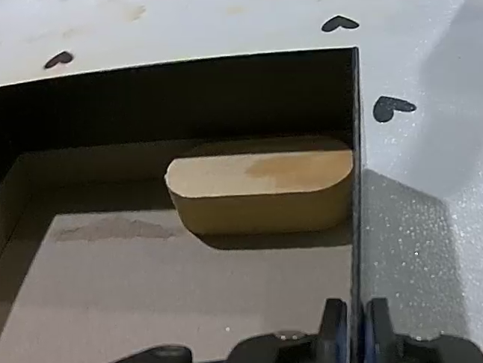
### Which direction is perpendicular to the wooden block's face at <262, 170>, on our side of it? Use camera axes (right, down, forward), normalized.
[-0.20, -0.73, -0.65]

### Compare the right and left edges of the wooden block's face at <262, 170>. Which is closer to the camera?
The right edge

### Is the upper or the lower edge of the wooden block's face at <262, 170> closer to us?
The lower edge

